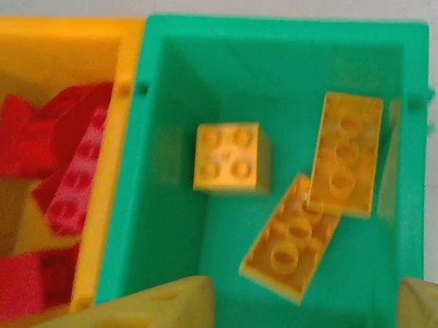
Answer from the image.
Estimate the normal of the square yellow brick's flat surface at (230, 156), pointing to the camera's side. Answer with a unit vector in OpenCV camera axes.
[-0.30, -0.18, -0.94]
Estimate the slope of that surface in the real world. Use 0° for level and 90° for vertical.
2 degrees
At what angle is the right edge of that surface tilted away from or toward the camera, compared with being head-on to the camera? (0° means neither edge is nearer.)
toward the camera by 16 degrees
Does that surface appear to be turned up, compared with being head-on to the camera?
yes
